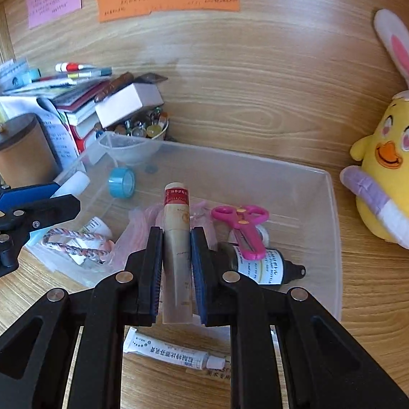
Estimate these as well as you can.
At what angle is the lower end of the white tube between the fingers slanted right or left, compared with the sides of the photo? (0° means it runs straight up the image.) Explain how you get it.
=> Ends: lower [177, 323]; upper [177, 183]
Result: 0°
